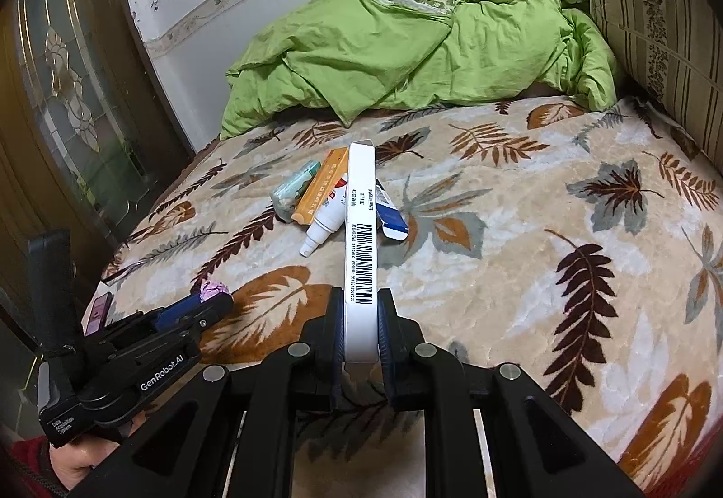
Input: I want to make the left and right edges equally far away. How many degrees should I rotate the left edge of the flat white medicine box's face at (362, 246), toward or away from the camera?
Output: turn it away from the camera by 7 degrees
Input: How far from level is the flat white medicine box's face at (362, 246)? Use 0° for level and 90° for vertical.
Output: 30 degrees
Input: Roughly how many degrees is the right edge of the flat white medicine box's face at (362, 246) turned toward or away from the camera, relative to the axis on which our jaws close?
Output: away from the camera by 5 degrees
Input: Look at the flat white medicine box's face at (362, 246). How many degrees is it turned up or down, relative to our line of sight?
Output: up by 23 degrees
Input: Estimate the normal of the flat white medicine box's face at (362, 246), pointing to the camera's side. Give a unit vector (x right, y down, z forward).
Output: [0.11, -0.38, -0.92]
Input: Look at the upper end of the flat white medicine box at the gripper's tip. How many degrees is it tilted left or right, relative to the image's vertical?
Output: left by 1 degree
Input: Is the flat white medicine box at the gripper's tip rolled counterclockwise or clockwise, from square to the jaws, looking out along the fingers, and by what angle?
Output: 0 degrees
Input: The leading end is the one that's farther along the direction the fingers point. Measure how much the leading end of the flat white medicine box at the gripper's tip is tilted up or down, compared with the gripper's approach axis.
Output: up by 47 degrees
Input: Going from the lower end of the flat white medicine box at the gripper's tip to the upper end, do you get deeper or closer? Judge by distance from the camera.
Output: deeper
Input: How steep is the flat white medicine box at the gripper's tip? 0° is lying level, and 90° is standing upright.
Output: 22 degrees
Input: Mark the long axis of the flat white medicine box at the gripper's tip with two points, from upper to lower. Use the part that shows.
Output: (359, 141) and (362, 368)
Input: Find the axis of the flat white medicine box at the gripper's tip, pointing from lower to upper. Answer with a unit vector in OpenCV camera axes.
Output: [-0.01, -0.92, 0.38]
